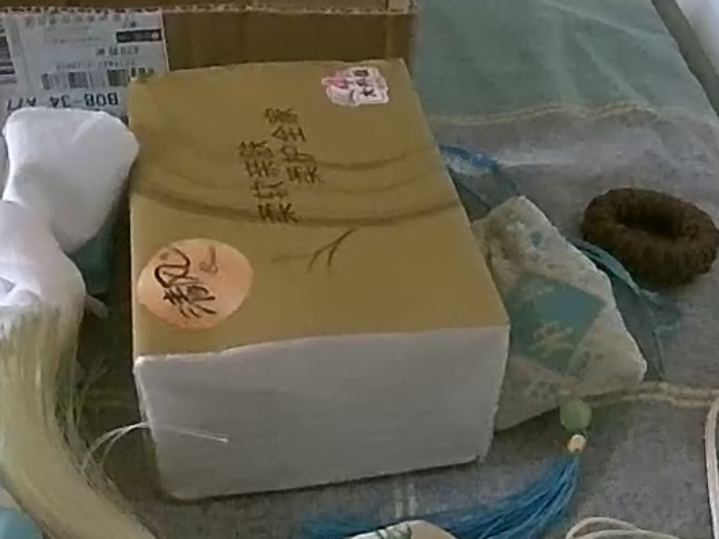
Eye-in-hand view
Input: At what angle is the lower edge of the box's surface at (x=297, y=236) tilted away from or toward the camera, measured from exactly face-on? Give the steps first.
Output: Normal (right, down, forward): x=0.05, y=-0.73, z=-0.69
Result: 48 degrees toward the camera
